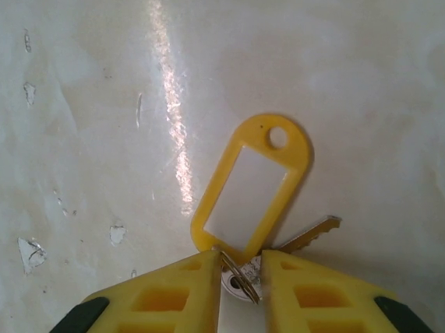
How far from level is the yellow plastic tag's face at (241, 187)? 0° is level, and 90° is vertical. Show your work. Normal (right, down, forward): [-0.28, 0.31, -0.91]
Up: [-0.29, 0.29, -0.91]
Result: 1 deg
